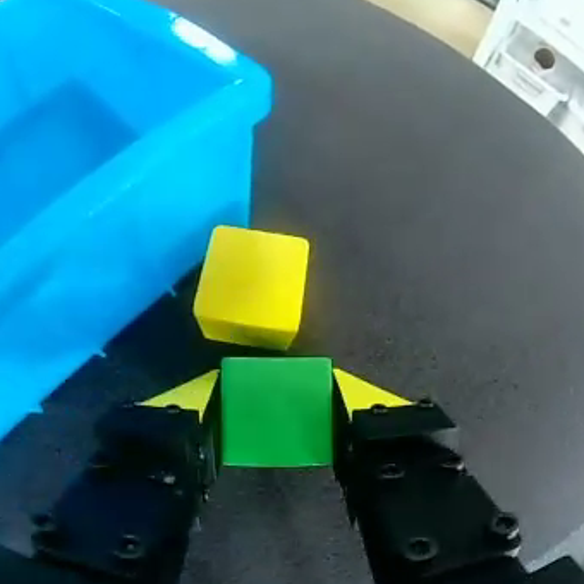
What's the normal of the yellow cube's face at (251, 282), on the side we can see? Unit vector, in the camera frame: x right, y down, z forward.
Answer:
x=0.12, y=-0.21, z=-0.97
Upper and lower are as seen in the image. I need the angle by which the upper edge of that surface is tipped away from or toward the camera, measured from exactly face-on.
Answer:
Away from the camera by 13 degrees
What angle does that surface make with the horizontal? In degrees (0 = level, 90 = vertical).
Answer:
8 degrees
